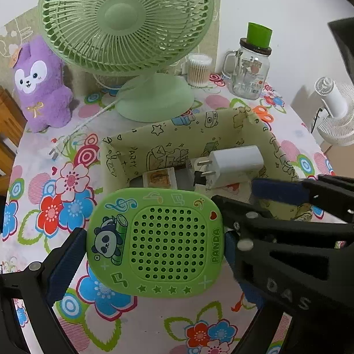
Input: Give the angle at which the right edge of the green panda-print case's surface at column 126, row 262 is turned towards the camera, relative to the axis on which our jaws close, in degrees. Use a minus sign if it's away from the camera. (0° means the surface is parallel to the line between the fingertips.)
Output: 1
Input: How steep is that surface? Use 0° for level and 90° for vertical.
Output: 10°
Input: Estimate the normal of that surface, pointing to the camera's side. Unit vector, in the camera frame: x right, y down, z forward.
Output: [0.12, -0.34, -0.93]
